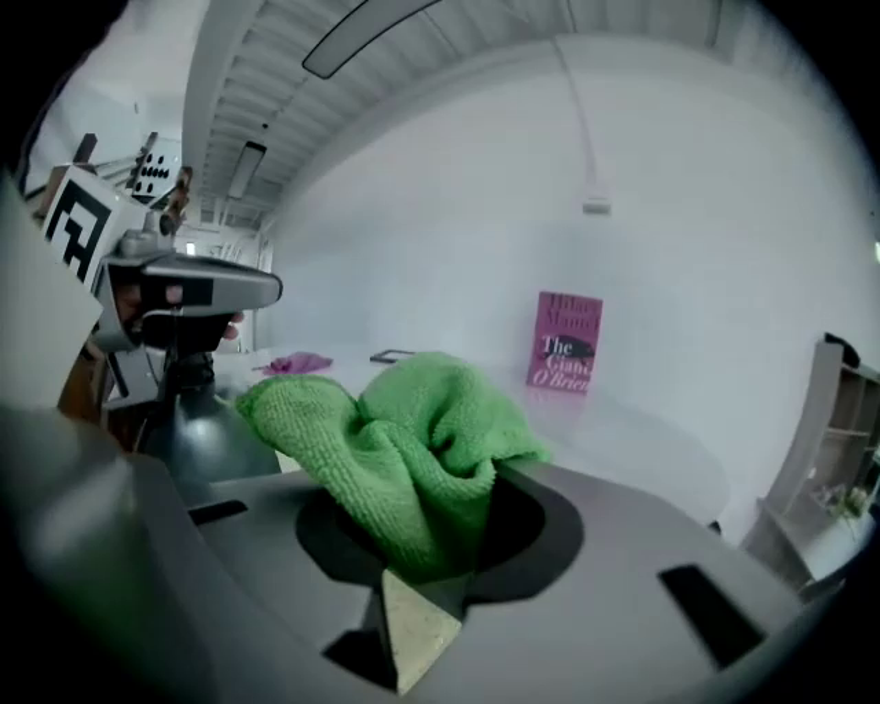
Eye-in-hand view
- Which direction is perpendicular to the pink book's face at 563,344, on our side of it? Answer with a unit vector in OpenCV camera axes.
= x=-0.29, y=0.15, z=-0.95
